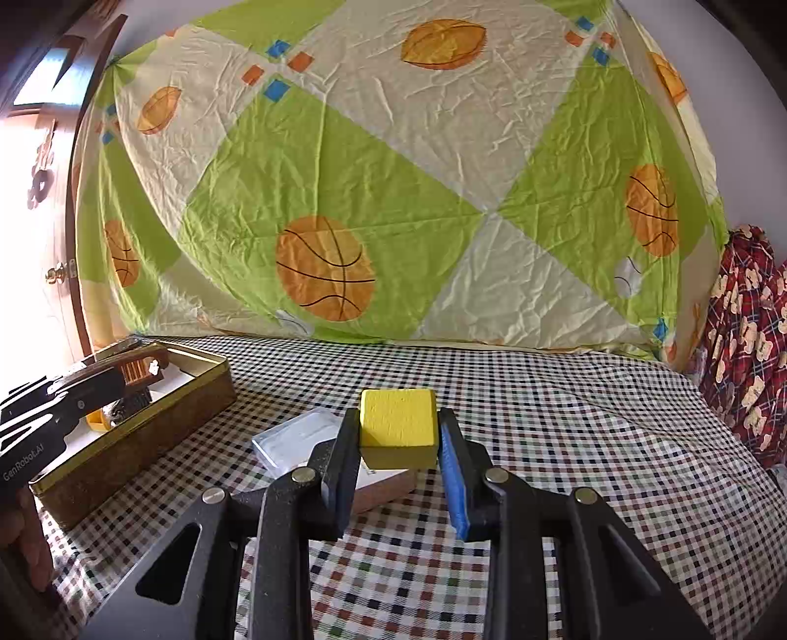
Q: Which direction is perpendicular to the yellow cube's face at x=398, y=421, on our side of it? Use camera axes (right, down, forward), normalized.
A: x=-0.04, y=-0.68, z=-0.73
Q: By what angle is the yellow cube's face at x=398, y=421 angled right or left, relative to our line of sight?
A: Left by 2 degrees
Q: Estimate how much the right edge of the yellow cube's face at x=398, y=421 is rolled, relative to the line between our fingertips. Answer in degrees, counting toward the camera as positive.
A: 2
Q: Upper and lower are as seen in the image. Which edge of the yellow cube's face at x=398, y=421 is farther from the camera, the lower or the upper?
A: Upper
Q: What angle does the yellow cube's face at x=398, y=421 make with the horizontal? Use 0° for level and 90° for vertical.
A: 30 degrees
